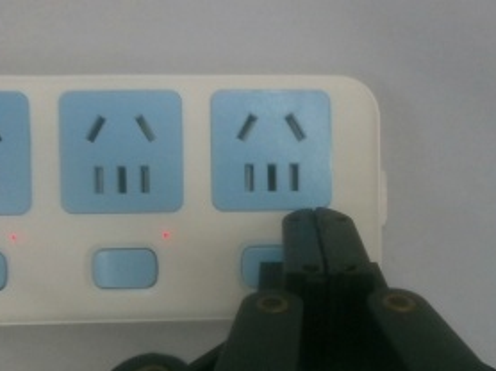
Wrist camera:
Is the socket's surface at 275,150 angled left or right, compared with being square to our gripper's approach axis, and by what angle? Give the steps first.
Normal (right, down, forward): [-0.01, -0.05, -1.00]
Fingers: [0.07, -0.22, 0.97]
Result: right by 4 degrees

